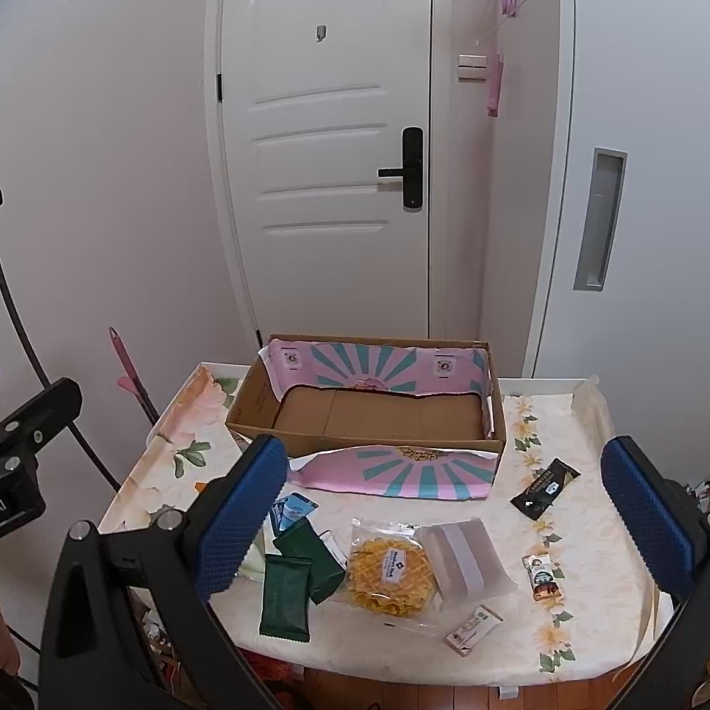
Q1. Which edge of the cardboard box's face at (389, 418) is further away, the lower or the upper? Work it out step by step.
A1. Normal (right, down, forward): [-0.13, -0.72, -0.68]
Result: upper

